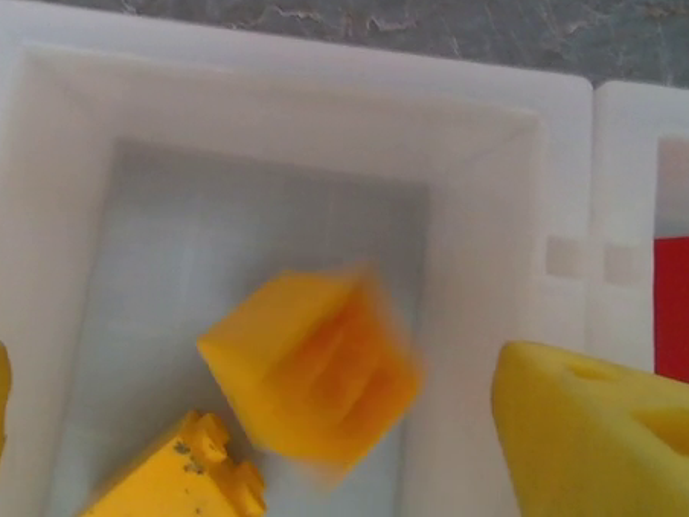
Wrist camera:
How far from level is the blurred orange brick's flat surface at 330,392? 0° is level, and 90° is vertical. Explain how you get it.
Normal (right, down, forward): [0.44, -0.42, -0.80]
Up: [0.12, -0.06, -0.99]
Result: 30°

